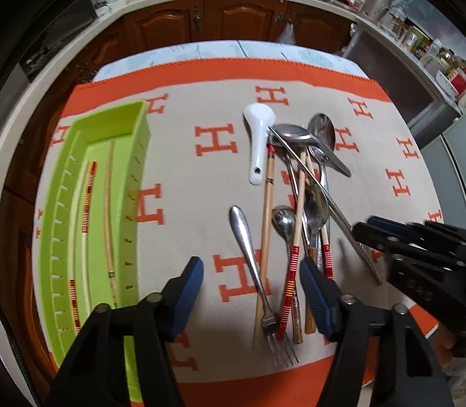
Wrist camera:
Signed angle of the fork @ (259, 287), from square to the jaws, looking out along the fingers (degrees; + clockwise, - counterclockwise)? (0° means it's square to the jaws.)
-19
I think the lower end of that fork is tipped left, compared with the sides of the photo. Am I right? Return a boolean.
False
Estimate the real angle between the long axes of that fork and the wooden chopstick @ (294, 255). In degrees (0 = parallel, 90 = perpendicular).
27°
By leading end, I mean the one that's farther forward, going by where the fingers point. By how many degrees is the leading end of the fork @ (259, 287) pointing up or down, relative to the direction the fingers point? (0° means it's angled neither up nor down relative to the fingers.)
59° up
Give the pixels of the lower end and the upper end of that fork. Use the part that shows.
(285, 367) and (234, 205)
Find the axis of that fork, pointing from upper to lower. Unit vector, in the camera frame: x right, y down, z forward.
(0.26, 0.91, -0.31)
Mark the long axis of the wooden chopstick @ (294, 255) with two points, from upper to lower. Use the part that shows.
(302, 169) and (279, 340)
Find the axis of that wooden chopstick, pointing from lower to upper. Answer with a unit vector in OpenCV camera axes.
(0.20, -0.93, 0.32)
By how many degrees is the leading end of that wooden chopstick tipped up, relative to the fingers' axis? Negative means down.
58
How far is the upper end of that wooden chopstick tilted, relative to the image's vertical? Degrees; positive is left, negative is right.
-8
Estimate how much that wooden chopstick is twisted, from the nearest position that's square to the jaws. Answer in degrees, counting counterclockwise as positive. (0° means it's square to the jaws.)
-12
